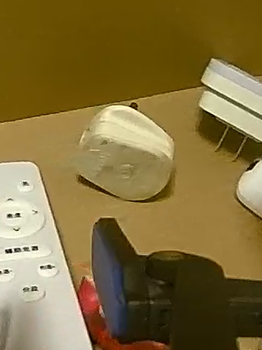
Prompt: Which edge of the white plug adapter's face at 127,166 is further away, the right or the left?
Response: The left edge

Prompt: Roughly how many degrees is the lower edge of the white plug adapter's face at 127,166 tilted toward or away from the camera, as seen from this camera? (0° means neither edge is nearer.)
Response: Away from the camera by 46°

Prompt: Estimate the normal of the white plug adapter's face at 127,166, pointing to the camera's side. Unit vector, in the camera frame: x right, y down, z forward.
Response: [-0.10, 0.72, -0.68]

